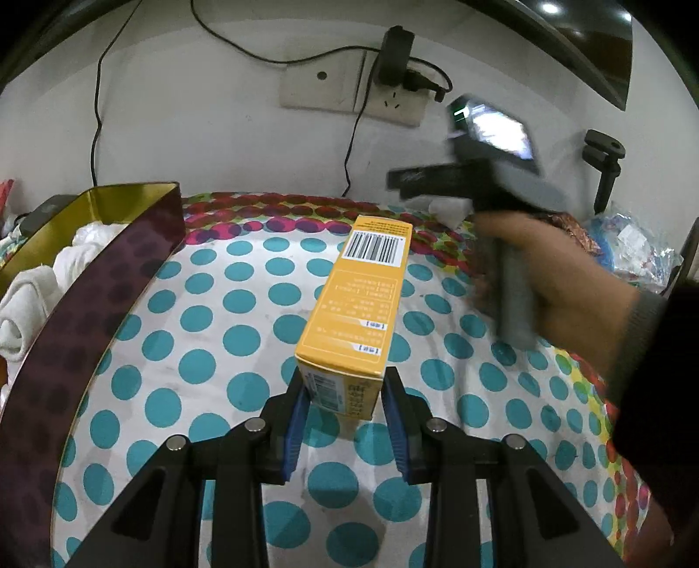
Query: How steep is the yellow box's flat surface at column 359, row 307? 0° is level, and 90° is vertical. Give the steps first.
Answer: Normal (right, down, forward): (0.01, -0.68, -0.73)
Up: (0.17, -0.75, -0.64)
Result: 11°
